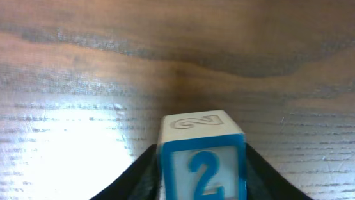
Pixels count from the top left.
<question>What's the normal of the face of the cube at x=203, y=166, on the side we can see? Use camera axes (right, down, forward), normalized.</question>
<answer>(0.01, 0.15, -0.99)</answer>
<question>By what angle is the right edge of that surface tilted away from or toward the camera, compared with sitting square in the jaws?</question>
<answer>Away by 6 degrees</answer>
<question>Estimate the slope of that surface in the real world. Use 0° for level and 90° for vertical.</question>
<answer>4 degrees</answer>
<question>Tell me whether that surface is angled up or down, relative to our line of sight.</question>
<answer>Down</answer>
